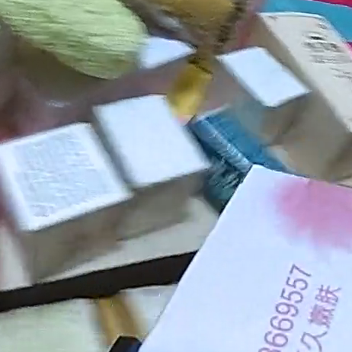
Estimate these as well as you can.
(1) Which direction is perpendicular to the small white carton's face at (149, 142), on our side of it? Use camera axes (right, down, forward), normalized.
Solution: (0.26, -0.58, -0.77)
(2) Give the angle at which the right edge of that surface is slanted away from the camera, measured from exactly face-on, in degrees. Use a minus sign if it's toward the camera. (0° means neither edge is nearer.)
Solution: 17
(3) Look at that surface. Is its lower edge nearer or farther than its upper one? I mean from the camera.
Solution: nearer
